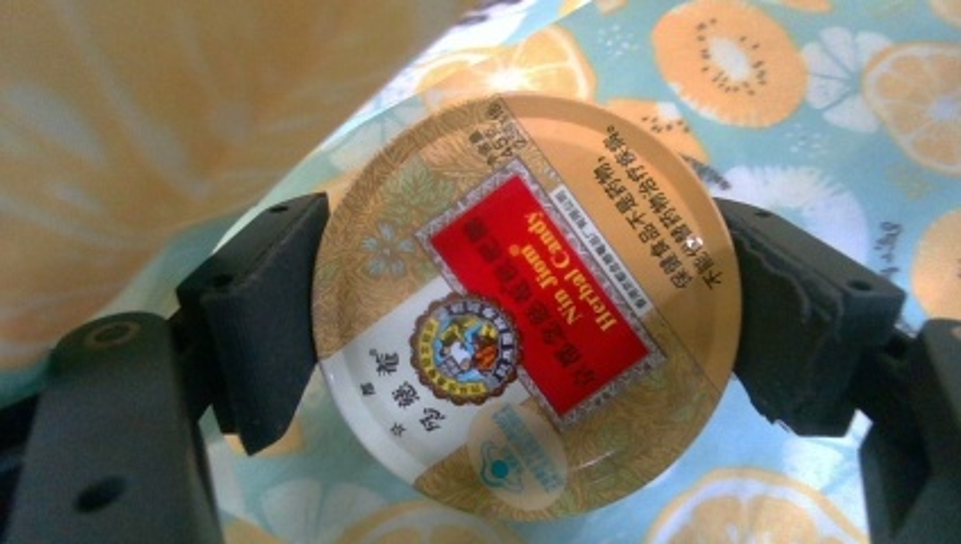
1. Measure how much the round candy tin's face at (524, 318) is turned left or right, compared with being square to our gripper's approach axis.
Left by 1°
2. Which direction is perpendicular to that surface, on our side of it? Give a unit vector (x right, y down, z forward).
x=-0.01, y=-0.01, z=-1.00
